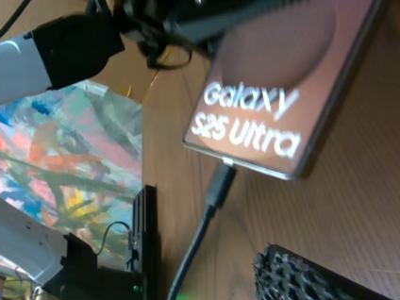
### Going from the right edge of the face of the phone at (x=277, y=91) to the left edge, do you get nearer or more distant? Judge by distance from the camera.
More distant.

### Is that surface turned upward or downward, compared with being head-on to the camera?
Up.

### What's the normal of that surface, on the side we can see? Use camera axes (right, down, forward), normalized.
x=-0.68, y=-0.29, z=-0.67

